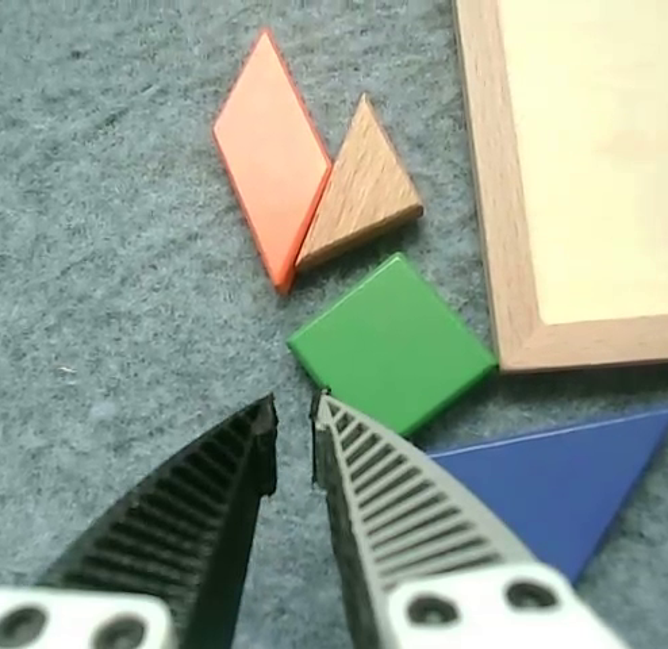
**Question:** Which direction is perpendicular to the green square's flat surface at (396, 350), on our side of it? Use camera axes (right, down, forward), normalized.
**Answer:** x=-0.13, y=-0.22, z=-0.97

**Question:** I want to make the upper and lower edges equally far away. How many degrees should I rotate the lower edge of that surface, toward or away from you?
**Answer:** Turn it 10° away from me

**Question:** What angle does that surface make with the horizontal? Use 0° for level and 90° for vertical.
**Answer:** 1°

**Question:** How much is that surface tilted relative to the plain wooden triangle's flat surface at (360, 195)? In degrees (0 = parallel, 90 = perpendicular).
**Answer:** 1°

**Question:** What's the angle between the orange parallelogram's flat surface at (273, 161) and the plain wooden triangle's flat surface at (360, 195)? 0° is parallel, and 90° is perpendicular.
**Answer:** 1°

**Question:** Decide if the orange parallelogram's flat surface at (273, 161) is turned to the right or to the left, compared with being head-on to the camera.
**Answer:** To the left

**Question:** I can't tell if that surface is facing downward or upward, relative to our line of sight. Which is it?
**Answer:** Upward

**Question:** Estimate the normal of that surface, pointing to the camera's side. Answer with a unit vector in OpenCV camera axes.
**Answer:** x=-0.14, y=-0.22, z=-0.97

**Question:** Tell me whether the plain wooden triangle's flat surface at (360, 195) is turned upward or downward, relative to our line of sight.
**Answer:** Upward

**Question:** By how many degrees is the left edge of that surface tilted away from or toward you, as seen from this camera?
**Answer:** 7° away from me

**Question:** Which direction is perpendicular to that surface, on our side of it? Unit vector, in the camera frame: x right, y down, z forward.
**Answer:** x=-0.15, y=-0.21, z=-0.97

